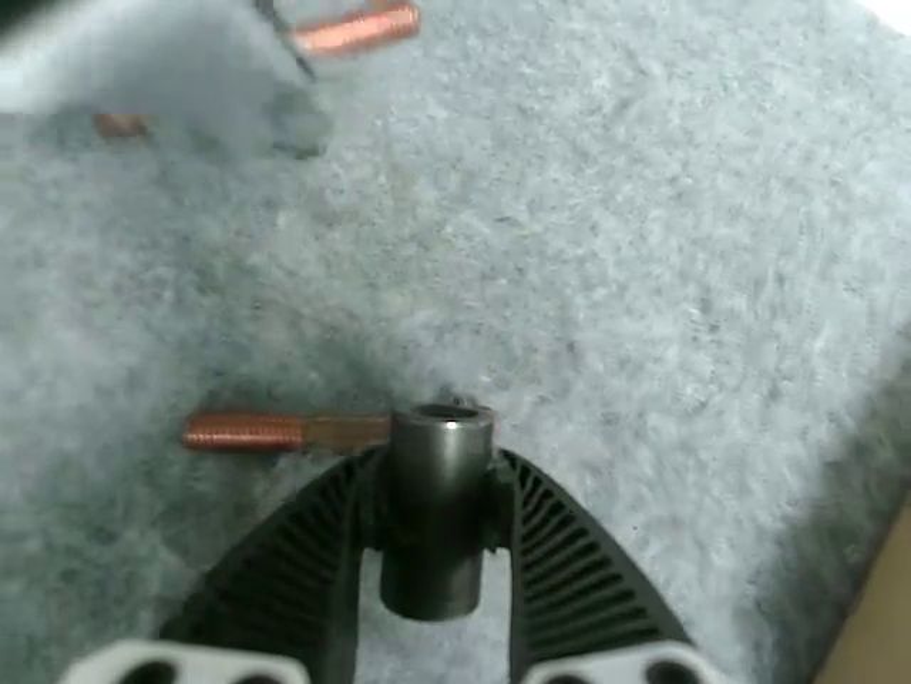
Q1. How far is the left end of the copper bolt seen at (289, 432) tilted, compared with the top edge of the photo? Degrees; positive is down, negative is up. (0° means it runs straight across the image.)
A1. -1

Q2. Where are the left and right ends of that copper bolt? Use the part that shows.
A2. (183, 430) and (387, 434)

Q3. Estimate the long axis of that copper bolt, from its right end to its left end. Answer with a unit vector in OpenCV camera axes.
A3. x=-0.97, y=-0.06, z=-0.23

